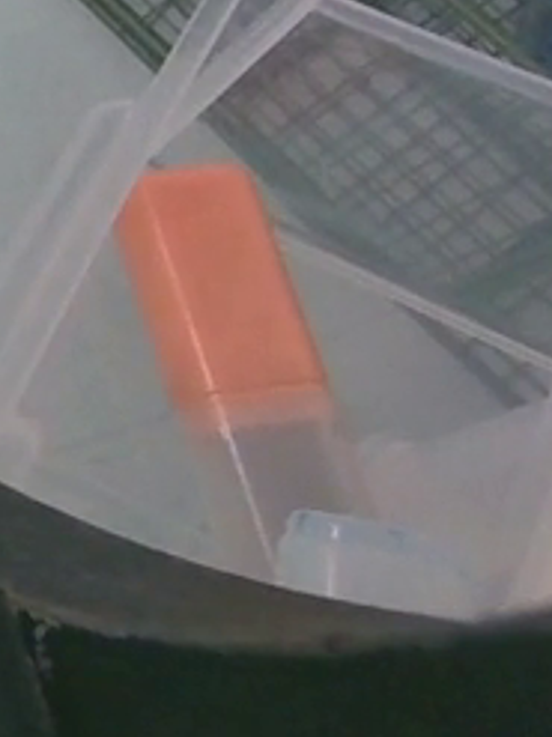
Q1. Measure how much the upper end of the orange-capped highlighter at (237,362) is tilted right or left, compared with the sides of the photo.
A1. 18° left

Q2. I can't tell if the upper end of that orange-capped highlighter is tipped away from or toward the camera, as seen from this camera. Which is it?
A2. away from the camera

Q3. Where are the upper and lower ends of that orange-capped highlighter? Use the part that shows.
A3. (172,166) and (308,573)

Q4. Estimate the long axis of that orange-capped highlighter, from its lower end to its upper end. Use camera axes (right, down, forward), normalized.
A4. [-0.24, -0.95, 0.21]

